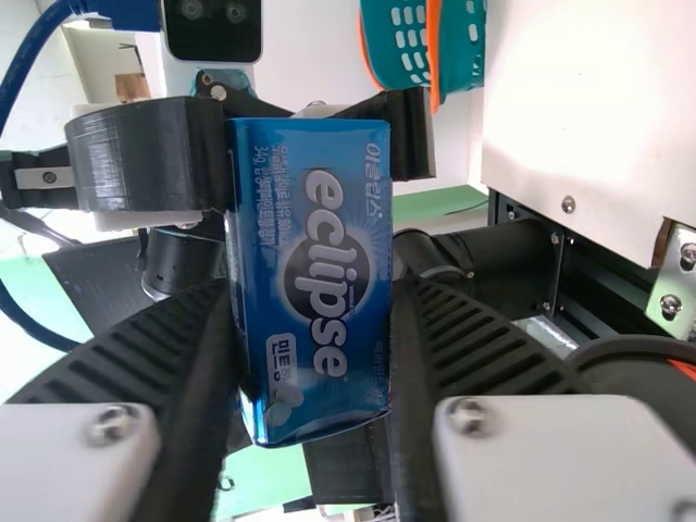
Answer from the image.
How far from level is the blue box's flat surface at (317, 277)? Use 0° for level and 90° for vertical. 80°
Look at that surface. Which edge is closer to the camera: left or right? Left
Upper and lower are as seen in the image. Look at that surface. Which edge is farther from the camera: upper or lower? Lower
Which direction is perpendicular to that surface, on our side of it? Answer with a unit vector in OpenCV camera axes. x=0.34, y=0.16, z=-0.93
